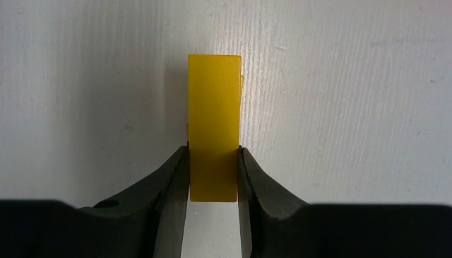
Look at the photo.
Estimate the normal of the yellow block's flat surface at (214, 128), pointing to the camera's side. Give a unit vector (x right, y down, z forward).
(0.05, 0.22, -0.97)

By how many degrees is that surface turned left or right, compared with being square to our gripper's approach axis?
Right by 4°.

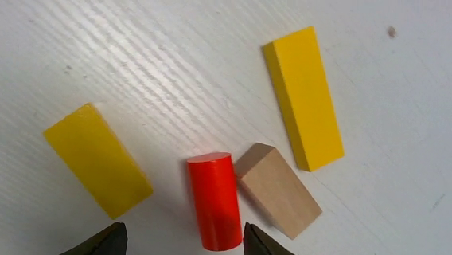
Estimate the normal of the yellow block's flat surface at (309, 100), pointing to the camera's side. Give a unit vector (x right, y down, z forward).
(0.31, 0.04, -0.95)

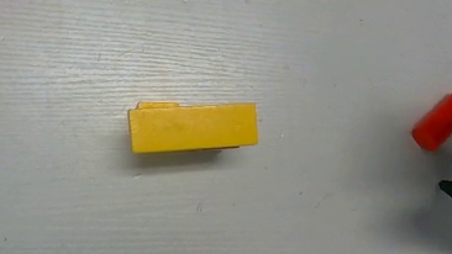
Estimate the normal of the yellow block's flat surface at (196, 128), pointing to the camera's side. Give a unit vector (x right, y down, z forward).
(0.24, -0.12, -0.96)

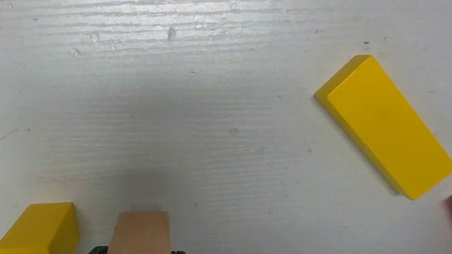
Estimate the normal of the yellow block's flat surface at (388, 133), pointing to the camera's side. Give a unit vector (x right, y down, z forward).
(0.16, 0.18, -0.97)

